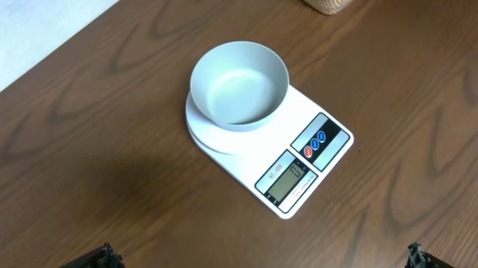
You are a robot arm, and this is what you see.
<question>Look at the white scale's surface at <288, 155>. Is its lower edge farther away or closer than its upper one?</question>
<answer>Closer</answer>
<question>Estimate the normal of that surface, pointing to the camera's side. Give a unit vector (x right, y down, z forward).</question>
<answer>[0.00, -0.34, -0.94]</answer>
